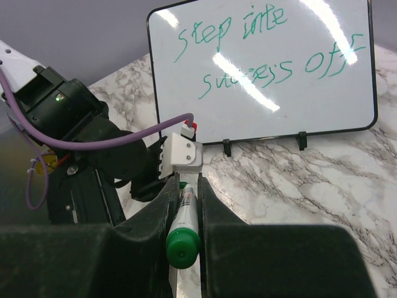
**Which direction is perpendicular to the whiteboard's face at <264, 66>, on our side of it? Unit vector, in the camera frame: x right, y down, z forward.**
(-0.27, 0.09, -0.96)

